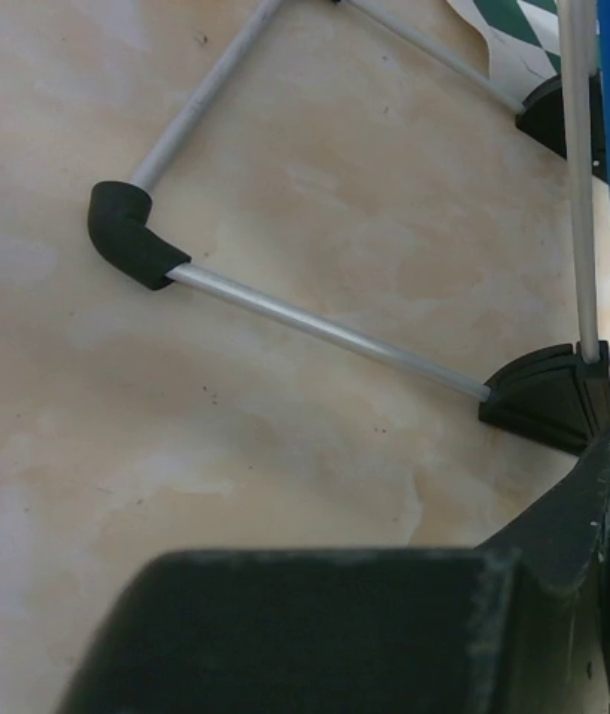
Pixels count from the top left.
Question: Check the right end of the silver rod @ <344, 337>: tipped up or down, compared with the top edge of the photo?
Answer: down

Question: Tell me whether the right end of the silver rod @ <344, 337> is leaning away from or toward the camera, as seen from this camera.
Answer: away from the camera

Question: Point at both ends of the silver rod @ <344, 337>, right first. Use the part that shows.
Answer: <489, 394> and <170, 269>

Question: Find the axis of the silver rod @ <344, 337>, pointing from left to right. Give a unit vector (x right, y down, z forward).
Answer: [0.92, 0.38, 0.11]

